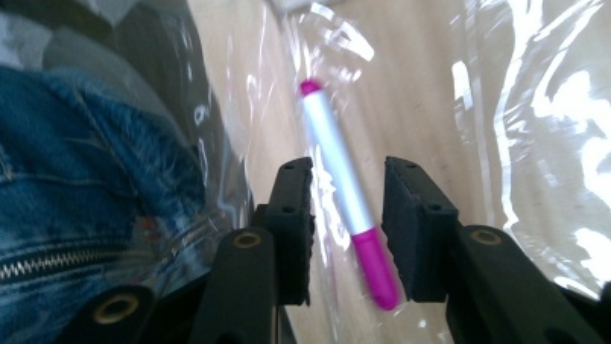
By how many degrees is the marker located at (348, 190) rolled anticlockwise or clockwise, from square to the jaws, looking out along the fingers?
21 deg anticlockwise
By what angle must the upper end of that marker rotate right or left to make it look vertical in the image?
Turn it 20 deg right
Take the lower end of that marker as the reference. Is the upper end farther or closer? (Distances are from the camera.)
Closer
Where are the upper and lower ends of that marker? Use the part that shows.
(308, 79) and (392, 309)
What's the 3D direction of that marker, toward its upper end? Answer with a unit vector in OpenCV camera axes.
(-0.35, -0.93, -0.08)
